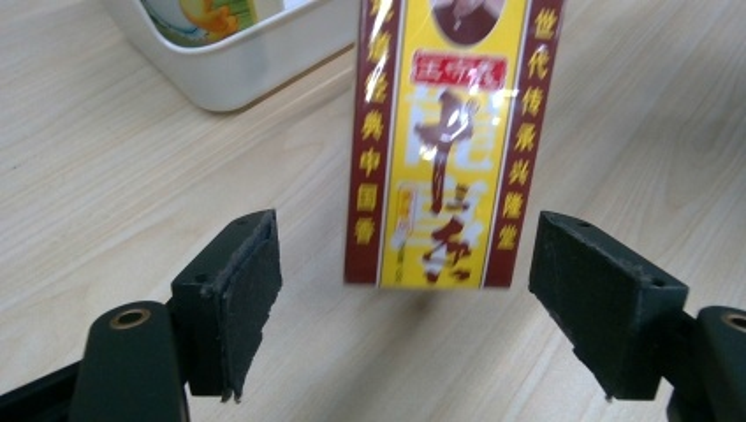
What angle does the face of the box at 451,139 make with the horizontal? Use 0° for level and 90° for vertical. 42°
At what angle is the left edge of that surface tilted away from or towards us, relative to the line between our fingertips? towards by 2°
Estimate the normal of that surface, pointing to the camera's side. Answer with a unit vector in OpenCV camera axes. x=0.04, y=0.21, z=-0.98
